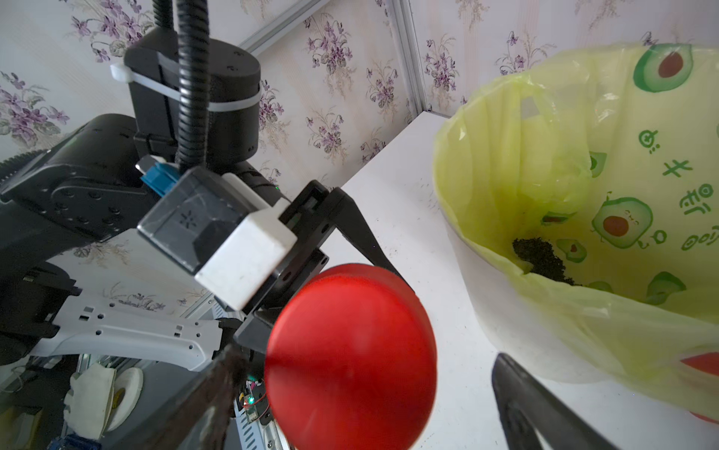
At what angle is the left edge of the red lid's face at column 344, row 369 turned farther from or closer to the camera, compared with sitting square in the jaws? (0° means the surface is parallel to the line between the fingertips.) Farther from the camera by 3°.
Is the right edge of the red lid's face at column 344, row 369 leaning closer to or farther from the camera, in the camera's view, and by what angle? Closer to the camera by 7°.
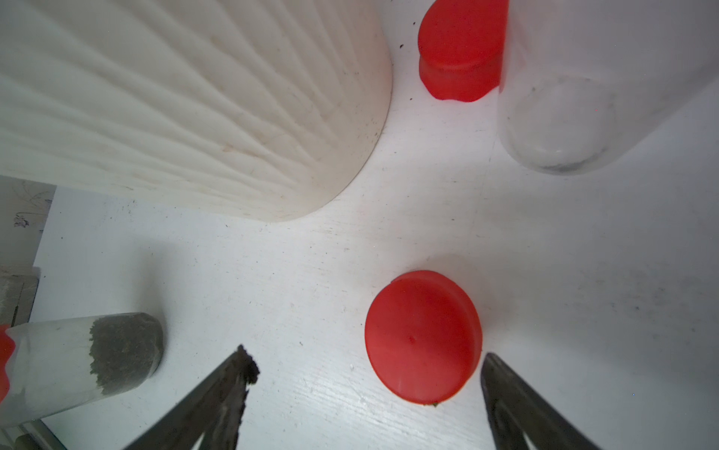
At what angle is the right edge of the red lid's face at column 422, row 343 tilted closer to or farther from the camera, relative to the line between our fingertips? Closer to the camera by 23°.
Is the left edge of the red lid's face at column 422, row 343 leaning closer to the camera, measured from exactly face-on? Nope.
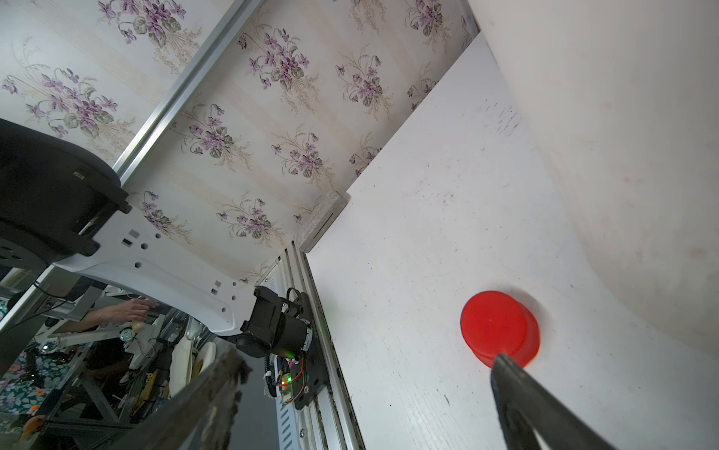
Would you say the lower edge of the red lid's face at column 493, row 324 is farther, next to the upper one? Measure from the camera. Nope.
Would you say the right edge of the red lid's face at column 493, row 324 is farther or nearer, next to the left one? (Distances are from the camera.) Nearer.
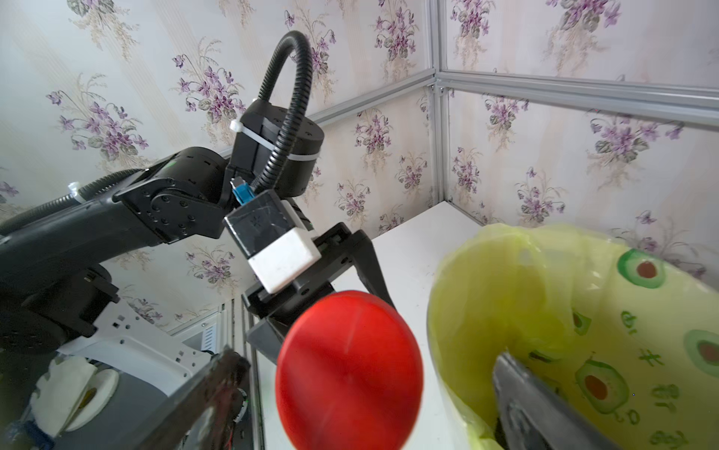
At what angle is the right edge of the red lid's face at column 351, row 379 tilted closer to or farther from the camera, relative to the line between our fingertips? Farther from the camera by 4°.
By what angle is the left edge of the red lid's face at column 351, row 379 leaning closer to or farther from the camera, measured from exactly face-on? Closer to the camera by 2°.
